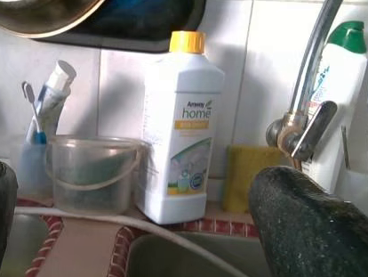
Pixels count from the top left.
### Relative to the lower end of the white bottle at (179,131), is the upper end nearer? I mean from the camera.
yes

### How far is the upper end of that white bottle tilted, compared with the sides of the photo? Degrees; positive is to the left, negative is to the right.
-6

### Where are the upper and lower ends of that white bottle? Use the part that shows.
(190,31) and (168,225)

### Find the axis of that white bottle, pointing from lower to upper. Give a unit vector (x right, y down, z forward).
(0.11, -0.98, -0.17)

